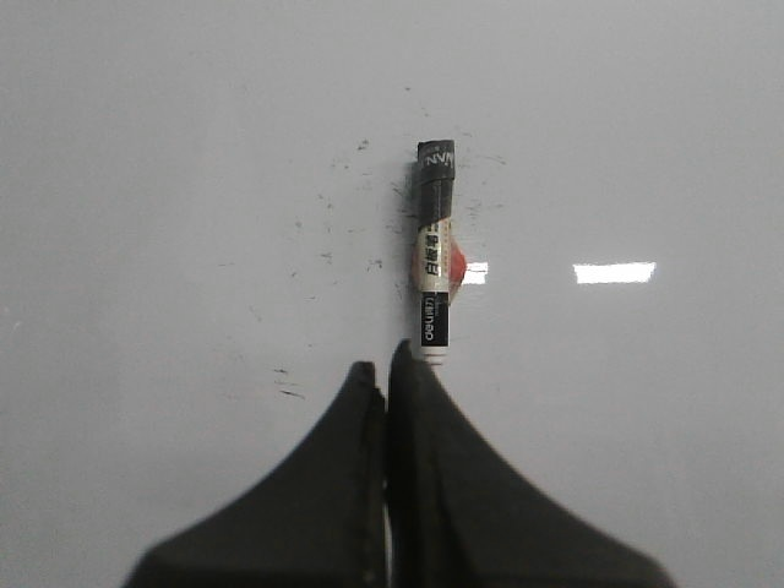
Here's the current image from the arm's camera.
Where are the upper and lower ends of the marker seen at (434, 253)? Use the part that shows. (434, 140) and (433, 364)
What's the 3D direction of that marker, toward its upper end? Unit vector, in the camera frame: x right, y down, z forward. (0.01, -1.00, 0.03)
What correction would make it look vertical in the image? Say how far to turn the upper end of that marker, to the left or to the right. 0°
